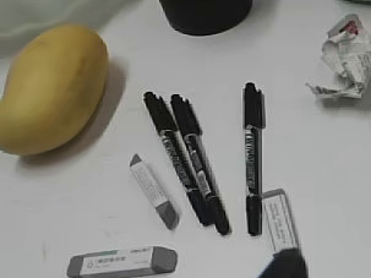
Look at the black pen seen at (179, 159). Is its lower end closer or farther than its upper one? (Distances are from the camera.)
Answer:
Closer.
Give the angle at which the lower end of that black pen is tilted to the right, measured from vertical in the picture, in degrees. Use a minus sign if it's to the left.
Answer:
23
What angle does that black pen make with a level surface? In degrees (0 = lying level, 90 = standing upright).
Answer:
1°.
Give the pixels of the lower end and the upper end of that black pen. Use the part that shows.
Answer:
(206, 225) and (150, 91)
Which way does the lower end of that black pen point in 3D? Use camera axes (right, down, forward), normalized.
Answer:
[0.27, 0.65, -0.71]
